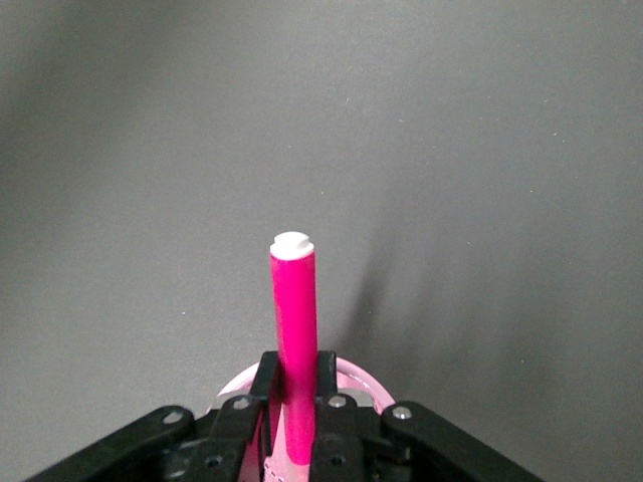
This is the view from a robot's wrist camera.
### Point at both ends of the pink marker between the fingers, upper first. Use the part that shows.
(x=290, y=232) and (x=303, y=464)

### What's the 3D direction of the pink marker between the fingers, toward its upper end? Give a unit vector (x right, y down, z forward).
x=-0.02, y=-0.94, z=-0.34

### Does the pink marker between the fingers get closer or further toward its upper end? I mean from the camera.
Closer

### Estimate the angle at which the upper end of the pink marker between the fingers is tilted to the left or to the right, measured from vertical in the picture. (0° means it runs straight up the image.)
Left by 3 deg

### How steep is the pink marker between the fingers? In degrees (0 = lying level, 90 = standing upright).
35 deg

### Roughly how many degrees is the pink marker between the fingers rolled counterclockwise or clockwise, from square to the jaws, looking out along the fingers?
0 deg

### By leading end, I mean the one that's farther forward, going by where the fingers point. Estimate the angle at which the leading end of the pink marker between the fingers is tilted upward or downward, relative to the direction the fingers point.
Down by 75 deg

